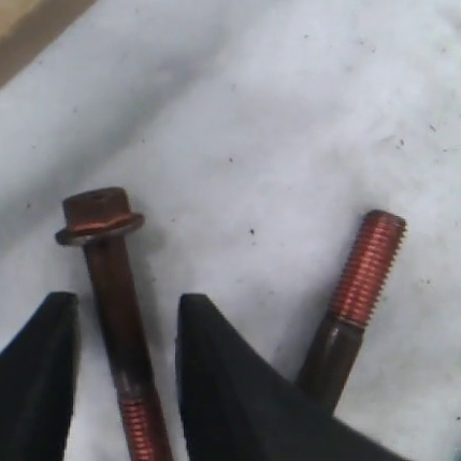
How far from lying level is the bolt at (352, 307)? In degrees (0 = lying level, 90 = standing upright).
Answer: 4 deg
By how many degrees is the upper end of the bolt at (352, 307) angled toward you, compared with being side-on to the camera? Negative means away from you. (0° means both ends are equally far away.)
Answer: -1
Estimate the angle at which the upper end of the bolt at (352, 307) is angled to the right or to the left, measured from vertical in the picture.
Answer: Right by 22 deg
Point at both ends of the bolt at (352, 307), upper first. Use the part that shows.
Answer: (389, 213) and (314, 403)
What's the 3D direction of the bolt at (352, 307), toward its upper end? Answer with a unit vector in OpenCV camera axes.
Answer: x=0.39, y=-0.92, z=0.06
